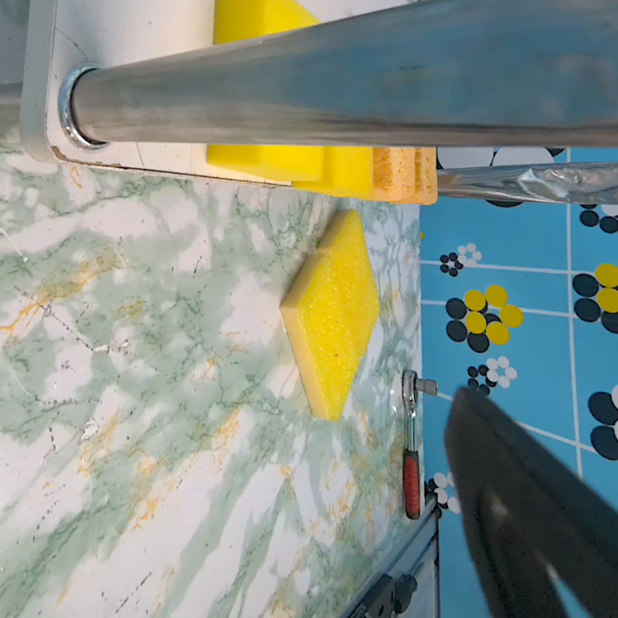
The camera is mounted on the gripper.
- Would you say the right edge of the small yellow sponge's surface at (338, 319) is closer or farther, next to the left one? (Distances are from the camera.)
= farther
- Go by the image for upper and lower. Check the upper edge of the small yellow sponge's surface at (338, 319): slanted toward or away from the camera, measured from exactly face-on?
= toward
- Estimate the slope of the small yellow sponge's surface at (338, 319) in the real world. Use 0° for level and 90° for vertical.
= 2 deg
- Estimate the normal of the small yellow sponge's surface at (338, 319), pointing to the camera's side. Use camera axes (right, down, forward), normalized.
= [0.89, 0.08, -0.44]
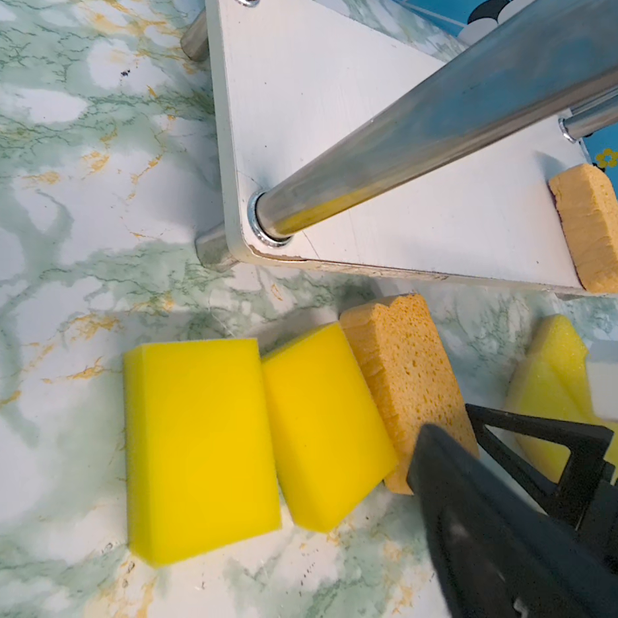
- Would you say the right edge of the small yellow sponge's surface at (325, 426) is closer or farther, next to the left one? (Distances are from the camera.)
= farther
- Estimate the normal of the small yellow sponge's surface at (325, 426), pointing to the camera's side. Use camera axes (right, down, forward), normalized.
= [0.66, -0.21, -0.72]
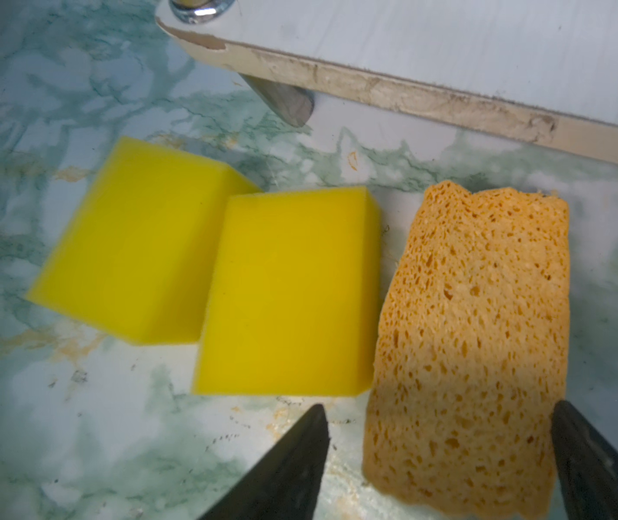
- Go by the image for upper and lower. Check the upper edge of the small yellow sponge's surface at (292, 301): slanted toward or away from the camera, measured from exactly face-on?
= away
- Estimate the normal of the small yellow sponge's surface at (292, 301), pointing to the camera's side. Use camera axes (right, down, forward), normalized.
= [-0.48, -0.25, -0.84]
